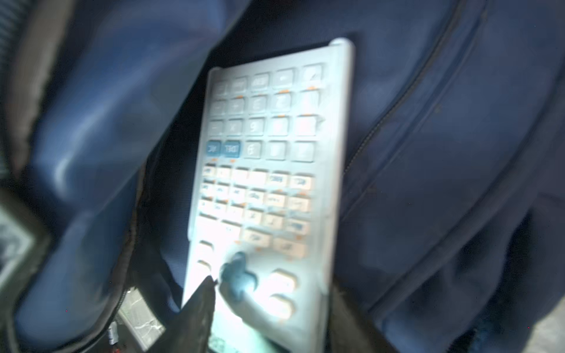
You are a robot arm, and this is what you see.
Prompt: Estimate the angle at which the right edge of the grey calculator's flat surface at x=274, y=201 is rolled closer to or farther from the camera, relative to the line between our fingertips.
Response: closer by 29°

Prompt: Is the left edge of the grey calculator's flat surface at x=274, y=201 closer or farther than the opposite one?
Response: farther

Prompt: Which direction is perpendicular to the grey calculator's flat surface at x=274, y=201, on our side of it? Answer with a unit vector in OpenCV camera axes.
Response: [-0.42, -0.09, -0.91]

